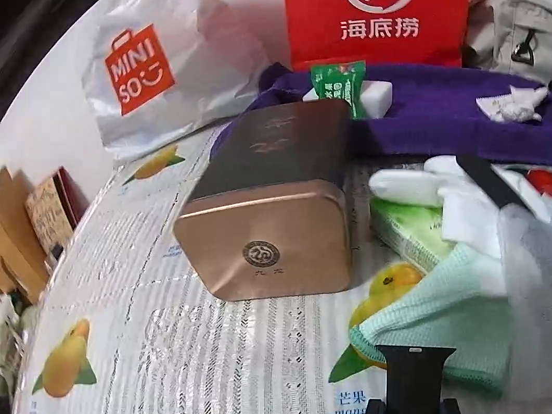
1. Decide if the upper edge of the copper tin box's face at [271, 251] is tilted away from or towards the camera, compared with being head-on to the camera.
Towards
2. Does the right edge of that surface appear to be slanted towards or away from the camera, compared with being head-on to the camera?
Towards
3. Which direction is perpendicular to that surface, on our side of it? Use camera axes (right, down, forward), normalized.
(-0.16, 0.58, -0.80)
